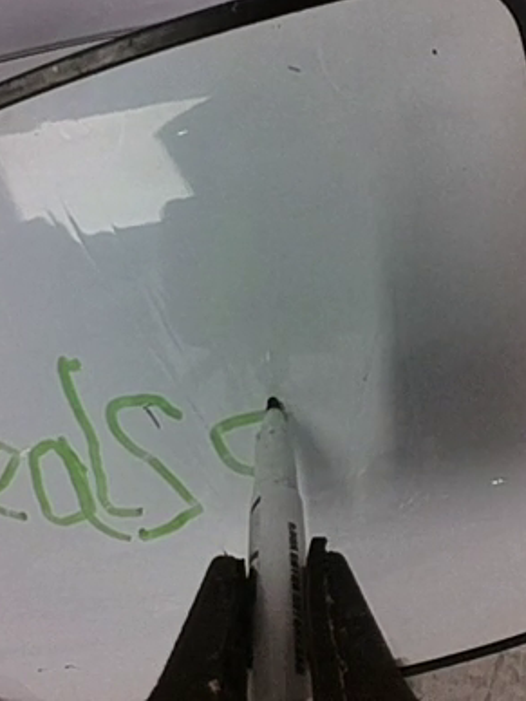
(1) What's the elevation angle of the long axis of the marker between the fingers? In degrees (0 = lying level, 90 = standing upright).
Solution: 43 deg
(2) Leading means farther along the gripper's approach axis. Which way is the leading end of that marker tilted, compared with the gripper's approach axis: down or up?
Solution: Down
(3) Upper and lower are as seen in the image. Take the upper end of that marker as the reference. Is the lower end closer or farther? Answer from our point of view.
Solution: Closer
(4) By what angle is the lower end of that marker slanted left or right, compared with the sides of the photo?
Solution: Right by 1 deg
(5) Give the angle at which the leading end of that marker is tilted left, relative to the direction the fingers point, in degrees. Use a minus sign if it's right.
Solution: 0
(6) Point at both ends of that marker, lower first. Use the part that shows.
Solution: (278,700) and (273,405)
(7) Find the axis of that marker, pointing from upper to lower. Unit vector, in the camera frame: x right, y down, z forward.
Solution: [-0.01, 0.26, -0.96]
